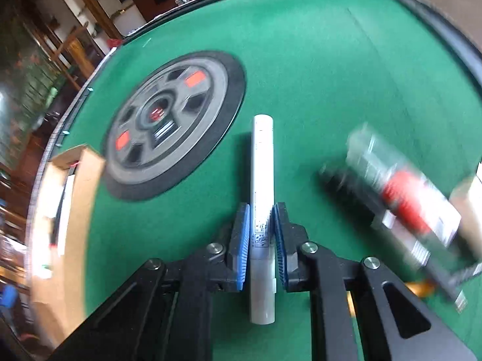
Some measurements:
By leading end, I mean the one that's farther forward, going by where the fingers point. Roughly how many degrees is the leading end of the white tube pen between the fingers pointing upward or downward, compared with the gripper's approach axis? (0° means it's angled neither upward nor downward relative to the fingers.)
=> 50° up.
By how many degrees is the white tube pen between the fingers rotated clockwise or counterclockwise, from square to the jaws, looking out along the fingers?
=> 0°.
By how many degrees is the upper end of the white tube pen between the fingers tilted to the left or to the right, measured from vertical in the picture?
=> 0°.
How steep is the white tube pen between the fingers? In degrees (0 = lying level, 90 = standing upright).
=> 3°.
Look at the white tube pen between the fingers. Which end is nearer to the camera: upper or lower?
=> Lower.
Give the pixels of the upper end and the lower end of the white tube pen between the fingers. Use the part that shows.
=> (262,114) and (261,324)
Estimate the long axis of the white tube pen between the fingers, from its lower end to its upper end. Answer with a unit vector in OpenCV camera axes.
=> x=0.04, y=-0.95, z=0.31
